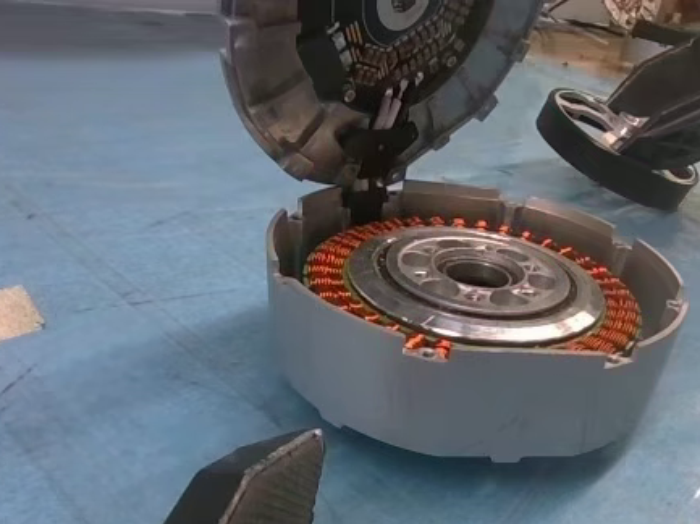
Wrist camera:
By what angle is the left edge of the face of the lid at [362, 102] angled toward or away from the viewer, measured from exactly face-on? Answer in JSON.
{"direction": "toward", "degrees": 42}
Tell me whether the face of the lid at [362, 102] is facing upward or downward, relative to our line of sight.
Down.
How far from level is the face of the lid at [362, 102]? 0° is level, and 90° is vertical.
85°.
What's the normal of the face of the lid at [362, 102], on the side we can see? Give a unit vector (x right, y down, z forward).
[0.63, 0.44, -0.64]
